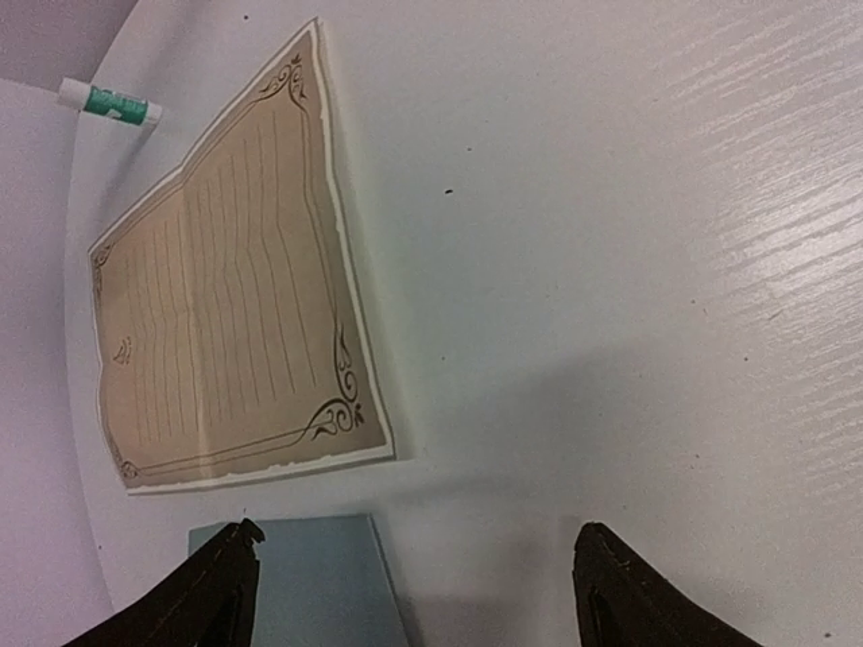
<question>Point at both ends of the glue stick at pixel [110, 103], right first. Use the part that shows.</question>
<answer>[160, 117] and [59, 90]</answer>
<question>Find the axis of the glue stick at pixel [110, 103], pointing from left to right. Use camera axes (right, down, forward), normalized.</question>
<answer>x=0.53, y=0.01, z=0.85</answer>
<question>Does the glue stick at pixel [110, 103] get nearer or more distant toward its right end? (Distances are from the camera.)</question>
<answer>More distant.</answer>
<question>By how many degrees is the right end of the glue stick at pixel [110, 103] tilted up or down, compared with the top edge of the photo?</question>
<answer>Down by 15 degrees.</answer>
